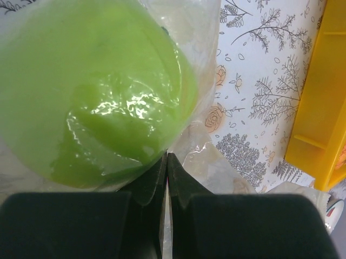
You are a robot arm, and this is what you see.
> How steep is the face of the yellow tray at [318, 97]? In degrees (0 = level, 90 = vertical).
78°
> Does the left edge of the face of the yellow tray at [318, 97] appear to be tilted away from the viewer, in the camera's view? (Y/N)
Y
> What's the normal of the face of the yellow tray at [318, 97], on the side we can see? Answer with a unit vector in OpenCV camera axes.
[-0.94, 0.15, -0.32]
